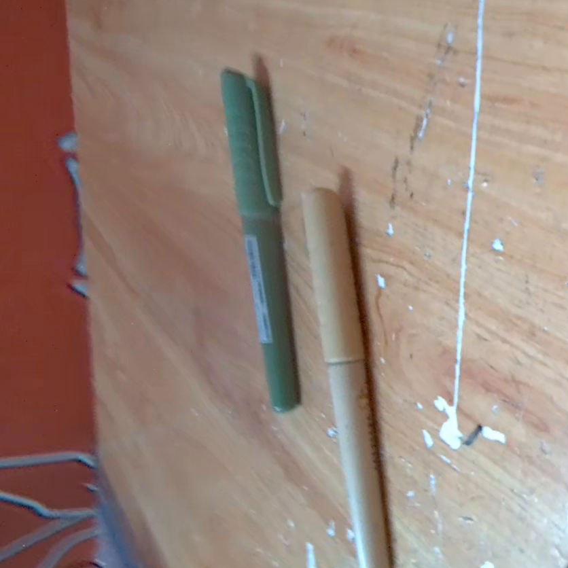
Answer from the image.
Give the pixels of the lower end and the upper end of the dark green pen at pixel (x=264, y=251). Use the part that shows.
(x=284, y=411) and (x=242, y=71)
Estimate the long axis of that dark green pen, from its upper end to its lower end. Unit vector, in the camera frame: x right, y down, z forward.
x=0.07, y=1.00, z=-0.04
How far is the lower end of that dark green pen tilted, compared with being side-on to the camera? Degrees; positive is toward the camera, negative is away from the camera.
5
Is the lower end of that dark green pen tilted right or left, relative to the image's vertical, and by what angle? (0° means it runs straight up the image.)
Right by 7°.
